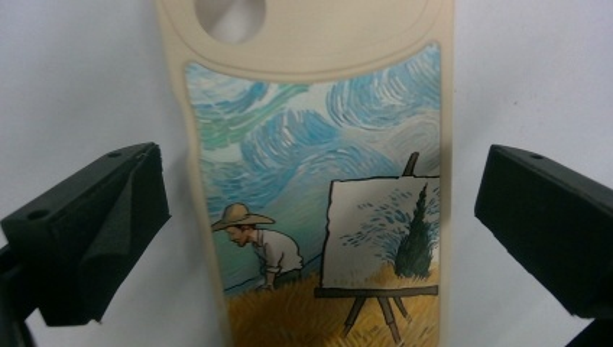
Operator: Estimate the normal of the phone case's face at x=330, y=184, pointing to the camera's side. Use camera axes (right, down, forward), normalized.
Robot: [0.11, 0.19, -0.97]
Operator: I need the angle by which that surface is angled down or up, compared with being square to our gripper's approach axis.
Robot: 6 degrees up.
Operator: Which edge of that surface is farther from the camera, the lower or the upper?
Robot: The lower edge.
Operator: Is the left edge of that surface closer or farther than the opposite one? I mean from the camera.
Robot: Closer.
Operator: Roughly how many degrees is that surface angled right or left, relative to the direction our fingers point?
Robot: 6 degrees right.
